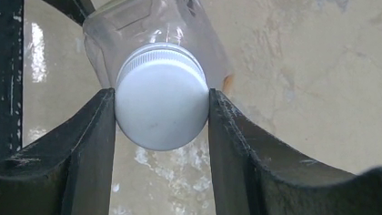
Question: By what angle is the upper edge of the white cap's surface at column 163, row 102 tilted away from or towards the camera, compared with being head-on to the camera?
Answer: Towards by 20 degrees.

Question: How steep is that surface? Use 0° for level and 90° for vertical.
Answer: 27 degrees.

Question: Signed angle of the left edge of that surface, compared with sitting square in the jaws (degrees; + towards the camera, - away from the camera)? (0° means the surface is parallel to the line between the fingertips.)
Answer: 4

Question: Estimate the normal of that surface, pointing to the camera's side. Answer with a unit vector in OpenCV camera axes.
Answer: (0.13, 0.36, -0.93)

